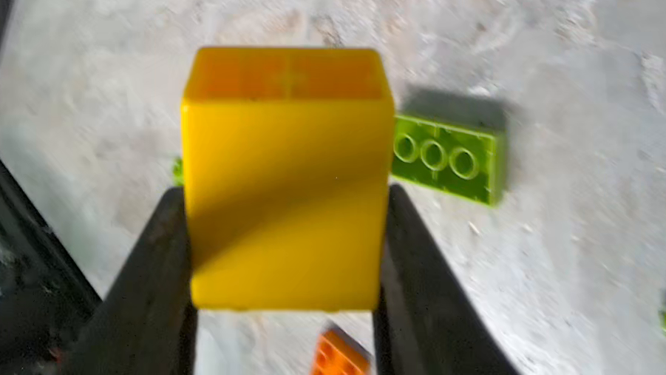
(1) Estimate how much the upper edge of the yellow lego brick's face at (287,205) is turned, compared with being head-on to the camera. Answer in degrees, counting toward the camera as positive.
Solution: 40
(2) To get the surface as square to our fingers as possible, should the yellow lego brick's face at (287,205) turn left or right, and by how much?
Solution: 0 degrees
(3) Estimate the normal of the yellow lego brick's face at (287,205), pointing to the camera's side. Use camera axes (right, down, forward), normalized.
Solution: x=0.08, y=0.62, z=-0.78
